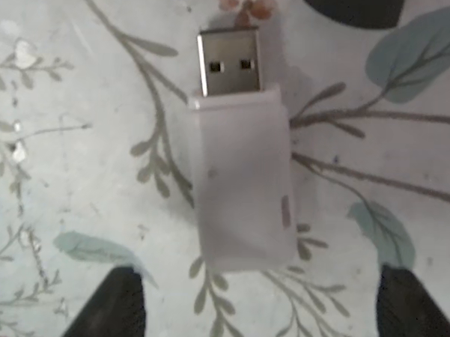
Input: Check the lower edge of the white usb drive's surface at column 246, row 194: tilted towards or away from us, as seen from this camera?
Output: Away from us
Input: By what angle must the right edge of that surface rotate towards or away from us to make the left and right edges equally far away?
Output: Turn it 1° away from us
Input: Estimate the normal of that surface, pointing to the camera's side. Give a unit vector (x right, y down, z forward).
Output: (-0.05, 0.48, -0.88)
